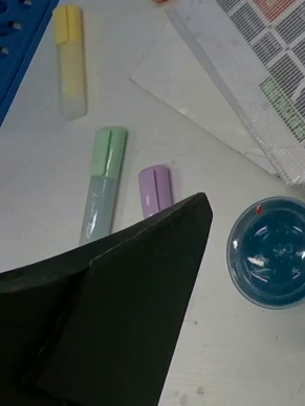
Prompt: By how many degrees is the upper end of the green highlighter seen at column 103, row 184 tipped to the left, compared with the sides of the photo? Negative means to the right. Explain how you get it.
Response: Ends: upper column 111, row 126; lower column 95, row 244
Result: -8

